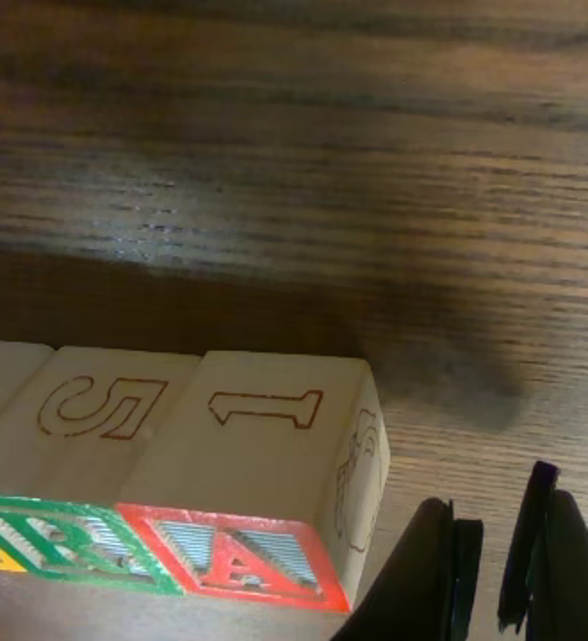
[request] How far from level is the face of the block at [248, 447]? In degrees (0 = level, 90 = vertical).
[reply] 87 degrees
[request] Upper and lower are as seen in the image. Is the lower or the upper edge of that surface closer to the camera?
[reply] lower
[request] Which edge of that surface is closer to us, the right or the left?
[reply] right
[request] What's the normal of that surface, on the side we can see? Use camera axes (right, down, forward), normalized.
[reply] (-0.21, -0.70, -0.68)
